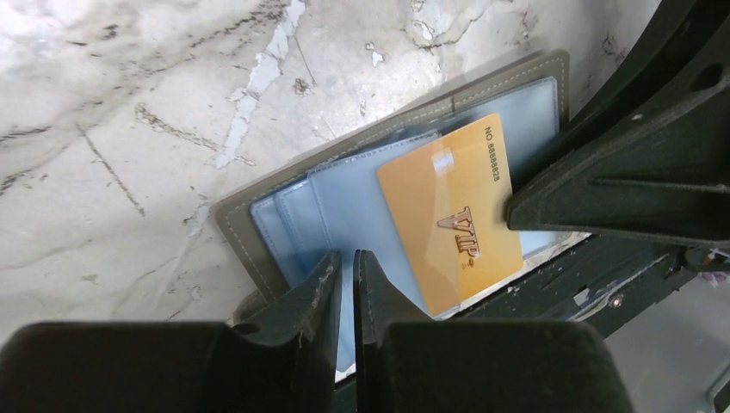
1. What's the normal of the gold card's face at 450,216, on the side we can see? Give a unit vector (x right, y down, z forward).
[0.30, 0.34, -0.89]
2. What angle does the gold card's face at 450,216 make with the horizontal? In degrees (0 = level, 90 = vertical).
9°
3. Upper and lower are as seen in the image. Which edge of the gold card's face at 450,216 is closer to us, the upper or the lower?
upper
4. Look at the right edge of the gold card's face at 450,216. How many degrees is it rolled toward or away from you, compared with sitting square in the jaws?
away by 17°
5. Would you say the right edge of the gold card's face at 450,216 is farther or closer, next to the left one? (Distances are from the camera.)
farther
